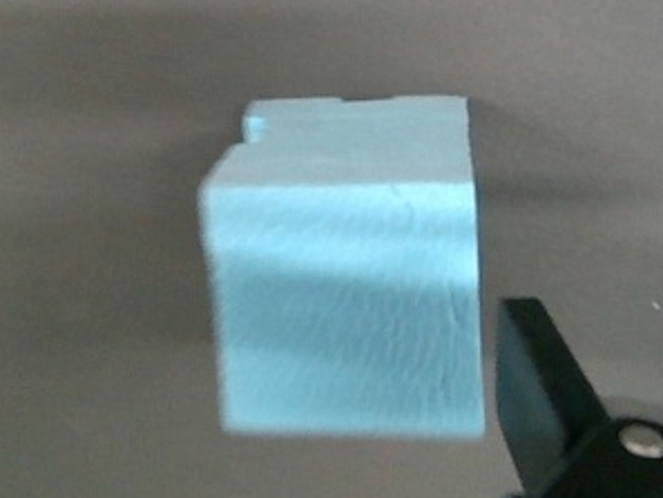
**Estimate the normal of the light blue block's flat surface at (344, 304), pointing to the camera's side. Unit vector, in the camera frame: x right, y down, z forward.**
(-0.09, 0.45, -0.89)

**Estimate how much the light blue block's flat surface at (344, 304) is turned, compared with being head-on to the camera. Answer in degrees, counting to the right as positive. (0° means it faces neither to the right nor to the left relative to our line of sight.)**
-5

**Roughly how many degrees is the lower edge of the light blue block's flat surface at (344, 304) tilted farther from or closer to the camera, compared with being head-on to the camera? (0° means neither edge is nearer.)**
30° farther from the camera.

